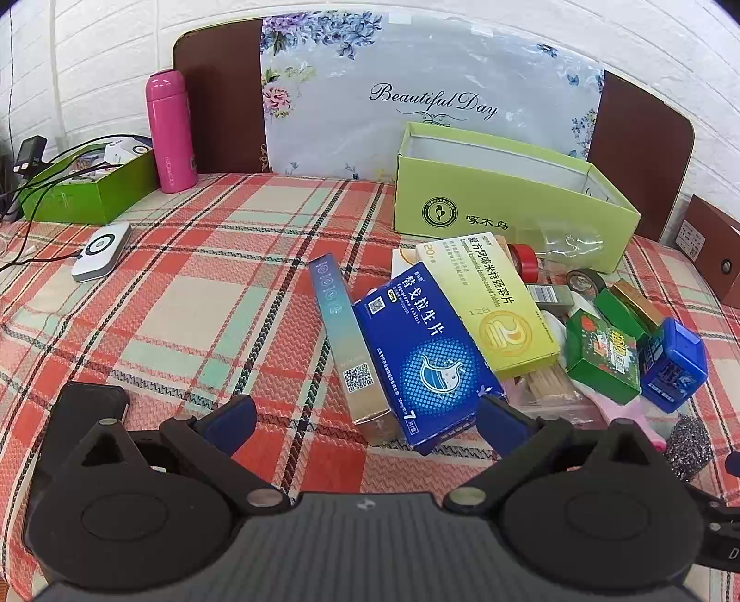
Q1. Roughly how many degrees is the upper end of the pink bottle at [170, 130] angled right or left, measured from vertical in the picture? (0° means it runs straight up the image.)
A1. 8° left

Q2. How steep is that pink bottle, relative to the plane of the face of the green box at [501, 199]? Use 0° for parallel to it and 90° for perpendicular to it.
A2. 6°

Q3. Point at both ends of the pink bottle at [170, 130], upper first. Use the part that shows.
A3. [164, 70] and [180, 191]

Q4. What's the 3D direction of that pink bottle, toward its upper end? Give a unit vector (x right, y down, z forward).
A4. (0.04, -0.79, -0.61)

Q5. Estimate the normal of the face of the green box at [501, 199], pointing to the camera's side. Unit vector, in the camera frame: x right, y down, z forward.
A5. (-0.17, 0.69, -0.71)

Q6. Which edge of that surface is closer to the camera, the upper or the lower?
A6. upper

